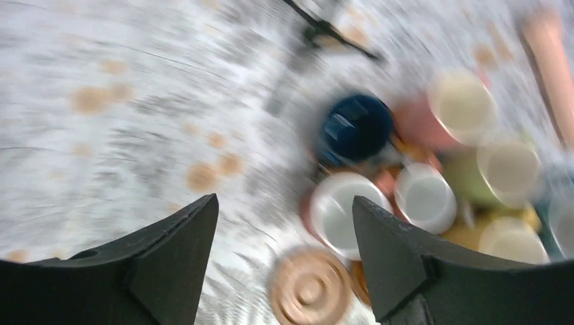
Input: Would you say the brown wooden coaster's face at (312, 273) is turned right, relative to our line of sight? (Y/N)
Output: Y
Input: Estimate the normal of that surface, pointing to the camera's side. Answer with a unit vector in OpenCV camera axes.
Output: (0.21, -0.13, -0.97)
